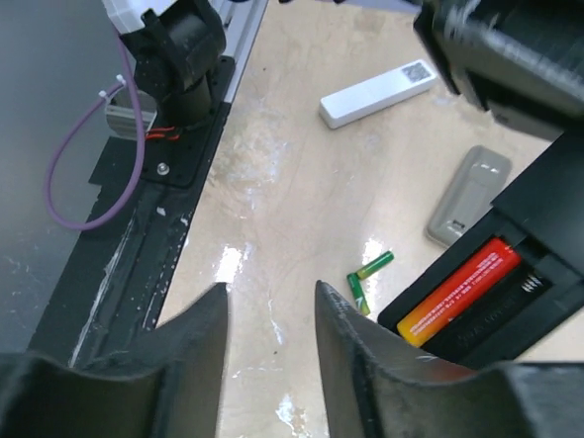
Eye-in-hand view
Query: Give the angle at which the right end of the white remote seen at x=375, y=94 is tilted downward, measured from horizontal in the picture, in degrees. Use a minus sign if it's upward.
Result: -22
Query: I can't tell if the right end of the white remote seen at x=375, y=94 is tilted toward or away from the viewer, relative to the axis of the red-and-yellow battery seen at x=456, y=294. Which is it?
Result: away
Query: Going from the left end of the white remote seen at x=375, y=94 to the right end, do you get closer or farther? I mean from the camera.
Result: farther
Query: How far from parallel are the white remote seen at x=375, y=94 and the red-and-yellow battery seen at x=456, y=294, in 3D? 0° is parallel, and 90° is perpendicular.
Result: 34 deg
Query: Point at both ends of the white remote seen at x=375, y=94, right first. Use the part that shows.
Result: x=435, y=70 and x=321, y=116
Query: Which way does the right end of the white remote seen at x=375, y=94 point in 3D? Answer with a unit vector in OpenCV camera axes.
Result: x=0.89, y=-0.40, z=0.23
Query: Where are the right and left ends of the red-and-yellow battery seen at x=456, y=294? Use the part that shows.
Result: x=510, y=246 and x=405, y=339
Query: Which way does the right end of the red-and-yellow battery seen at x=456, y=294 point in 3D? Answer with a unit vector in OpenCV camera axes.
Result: x=0.66, y=-0.72, z=-0.19
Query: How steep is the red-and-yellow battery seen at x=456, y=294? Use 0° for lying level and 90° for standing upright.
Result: 31 deg
